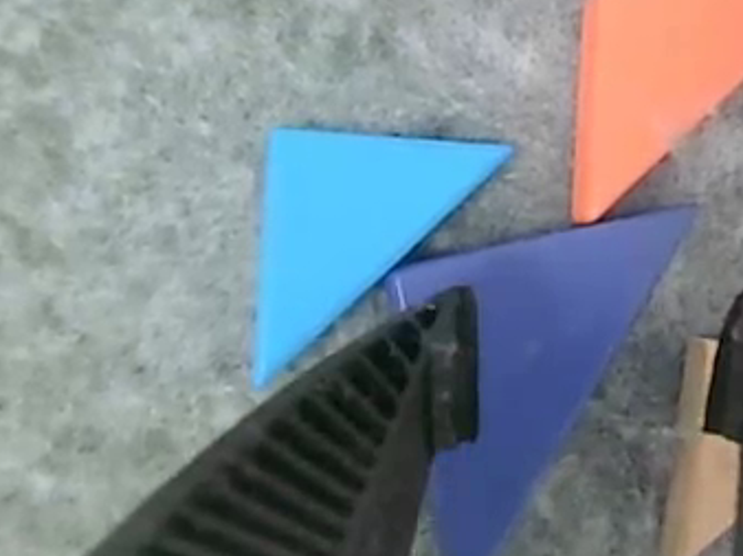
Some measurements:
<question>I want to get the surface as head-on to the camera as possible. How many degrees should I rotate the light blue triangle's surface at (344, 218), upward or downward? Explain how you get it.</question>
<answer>Normal (right, down, forward): [0.08, 0.09, -0.99]
Result: Turn it up by 2°</answer>
